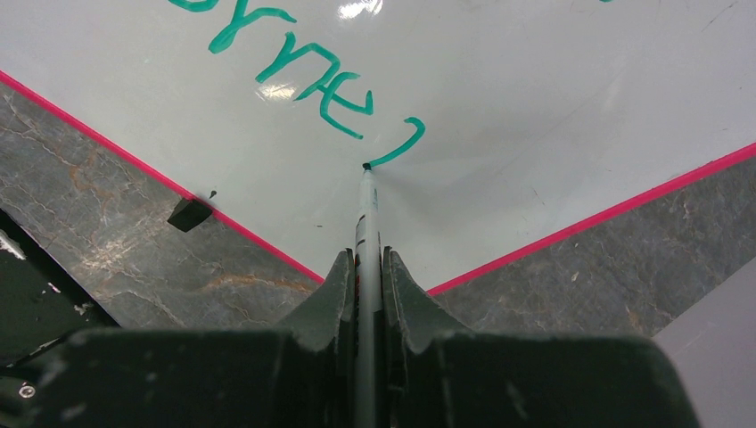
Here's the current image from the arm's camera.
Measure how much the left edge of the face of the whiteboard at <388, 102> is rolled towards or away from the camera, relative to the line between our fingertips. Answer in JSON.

{"direction": "away", "degrees": 9}

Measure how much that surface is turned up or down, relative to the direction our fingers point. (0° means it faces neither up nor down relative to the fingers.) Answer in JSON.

{"direction": "up", "degrees": 6}

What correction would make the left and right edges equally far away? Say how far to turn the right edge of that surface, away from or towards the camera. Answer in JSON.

{"turn": "away", "degrees": 9}

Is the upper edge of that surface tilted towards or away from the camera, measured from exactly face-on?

towards

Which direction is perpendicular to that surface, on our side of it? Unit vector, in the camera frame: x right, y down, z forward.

[-0.16, 0.69, -0.71]

